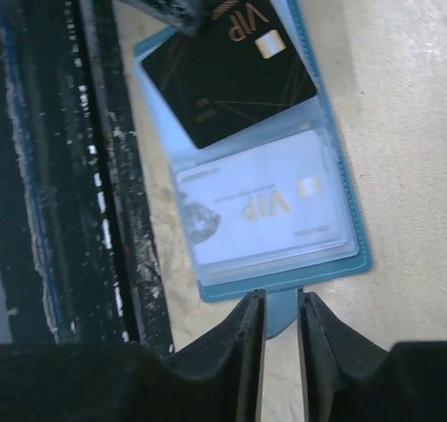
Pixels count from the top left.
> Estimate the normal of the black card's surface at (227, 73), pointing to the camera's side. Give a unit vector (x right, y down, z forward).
x=-0.41, y=0.49, z=-0.77
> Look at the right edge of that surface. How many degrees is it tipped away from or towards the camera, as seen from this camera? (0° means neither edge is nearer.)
Towards by 25°
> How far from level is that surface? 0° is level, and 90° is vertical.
25°
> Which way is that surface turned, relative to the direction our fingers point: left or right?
Left
